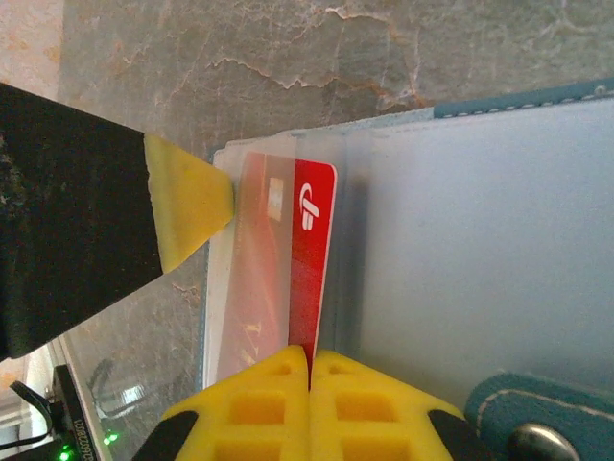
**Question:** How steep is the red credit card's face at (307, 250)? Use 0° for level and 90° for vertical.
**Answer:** 16°

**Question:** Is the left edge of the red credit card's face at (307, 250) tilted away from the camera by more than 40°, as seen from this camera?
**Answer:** Yes

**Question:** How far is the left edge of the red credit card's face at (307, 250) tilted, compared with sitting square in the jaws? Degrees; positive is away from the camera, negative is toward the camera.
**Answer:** 62

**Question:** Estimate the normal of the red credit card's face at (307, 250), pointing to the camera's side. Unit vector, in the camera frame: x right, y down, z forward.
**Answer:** (-0.89, 0.03, -0.46)

